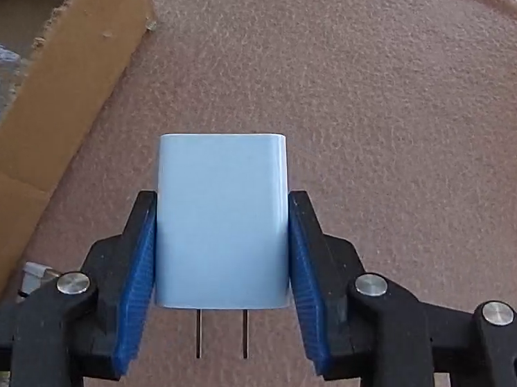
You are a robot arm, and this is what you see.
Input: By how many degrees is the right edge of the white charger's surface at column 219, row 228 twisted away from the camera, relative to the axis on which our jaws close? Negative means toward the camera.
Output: -3
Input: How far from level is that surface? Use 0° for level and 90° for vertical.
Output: 1°
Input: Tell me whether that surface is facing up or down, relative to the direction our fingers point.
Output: up
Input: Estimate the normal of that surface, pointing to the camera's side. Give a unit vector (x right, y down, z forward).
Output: [0.03, -0.19, -0.98]
